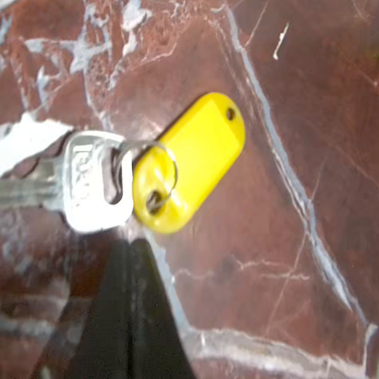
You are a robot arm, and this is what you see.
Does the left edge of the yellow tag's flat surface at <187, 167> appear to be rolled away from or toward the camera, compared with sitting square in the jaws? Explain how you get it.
Normal (right, down, forward): (0.54, 0.05, -0.84)
Line between the fingertips: (0.99, -0.03, 0.16)
Result: toward
